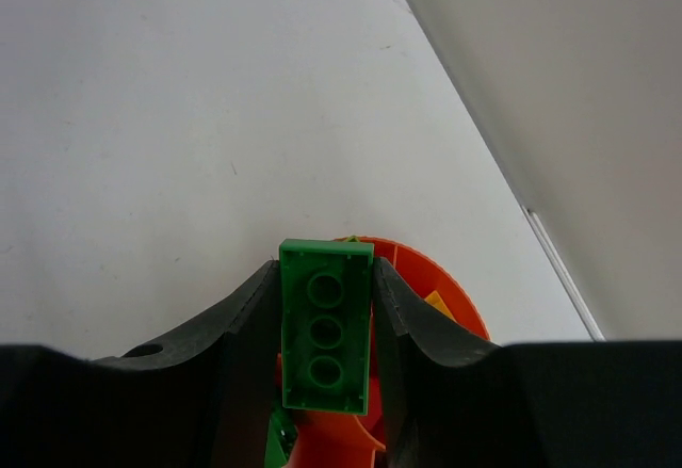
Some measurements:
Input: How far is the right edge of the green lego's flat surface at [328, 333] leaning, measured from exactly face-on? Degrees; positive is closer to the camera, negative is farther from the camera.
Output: 5
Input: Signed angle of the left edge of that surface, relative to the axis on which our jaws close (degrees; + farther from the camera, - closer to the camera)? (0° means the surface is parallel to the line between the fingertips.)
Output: 2
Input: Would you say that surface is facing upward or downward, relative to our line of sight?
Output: down
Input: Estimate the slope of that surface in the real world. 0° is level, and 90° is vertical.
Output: 43°
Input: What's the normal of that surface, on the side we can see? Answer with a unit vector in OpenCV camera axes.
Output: [-0.05, 0.24, -0.97]
